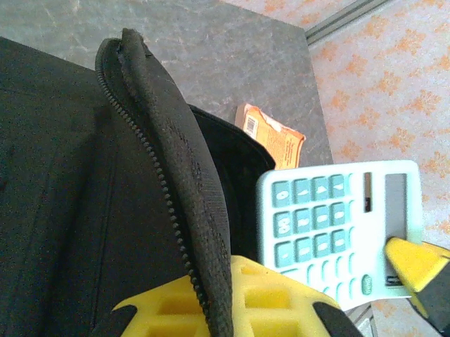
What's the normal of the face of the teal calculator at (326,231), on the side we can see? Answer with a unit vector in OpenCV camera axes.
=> (0.40, 0.05, -0.92)
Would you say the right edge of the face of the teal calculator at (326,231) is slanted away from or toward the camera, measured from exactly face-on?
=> away
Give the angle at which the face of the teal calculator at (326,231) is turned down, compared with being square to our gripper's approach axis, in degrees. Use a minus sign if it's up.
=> -22
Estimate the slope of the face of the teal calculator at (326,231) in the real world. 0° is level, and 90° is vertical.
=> 20 degrees
